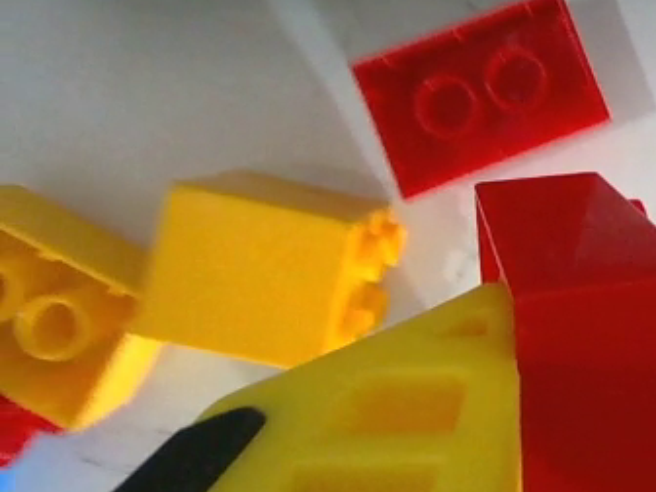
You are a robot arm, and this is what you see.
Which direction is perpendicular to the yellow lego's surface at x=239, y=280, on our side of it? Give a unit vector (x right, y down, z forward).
x=-0.30, y=0.16, z=-0.94

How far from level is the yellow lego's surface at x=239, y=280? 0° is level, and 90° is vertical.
3 deg

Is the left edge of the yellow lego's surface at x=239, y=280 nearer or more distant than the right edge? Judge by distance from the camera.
More distant

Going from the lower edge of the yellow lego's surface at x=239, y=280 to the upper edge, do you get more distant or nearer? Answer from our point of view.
Nearer

